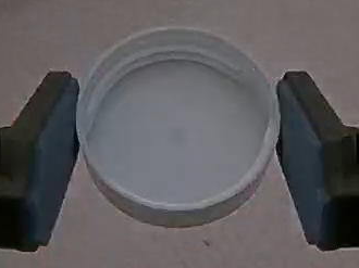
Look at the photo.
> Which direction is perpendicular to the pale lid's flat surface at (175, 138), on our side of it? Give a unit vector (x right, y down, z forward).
x=-0.01, y=-0.38, z=-0.92
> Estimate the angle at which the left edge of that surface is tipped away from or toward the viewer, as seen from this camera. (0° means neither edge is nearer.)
Away by 1 deg.
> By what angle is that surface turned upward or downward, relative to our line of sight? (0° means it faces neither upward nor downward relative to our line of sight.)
Up by 22 deg.
